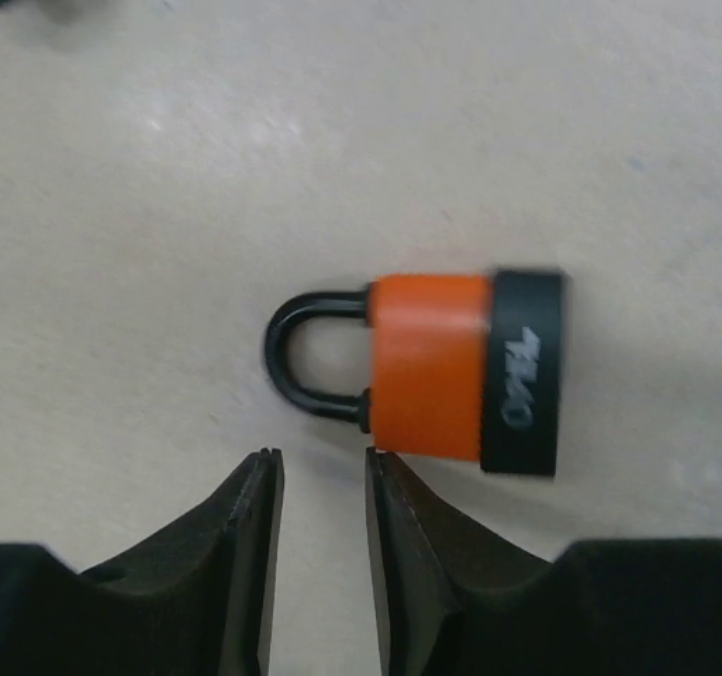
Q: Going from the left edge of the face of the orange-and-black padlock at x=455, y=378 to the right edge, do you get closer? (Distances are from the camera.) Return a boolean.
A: true
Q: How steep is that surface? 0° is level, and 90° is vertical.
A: 5 degrees
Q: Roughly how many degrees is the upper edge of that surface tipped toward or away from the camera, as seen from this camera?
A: toward by 17 degrees
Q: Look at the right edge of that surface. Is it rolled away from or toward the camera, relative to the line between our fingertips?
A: toward
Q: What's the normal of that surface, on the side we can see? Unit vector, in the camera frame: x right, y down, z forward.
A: (-0.29, 0.22, -0.93)
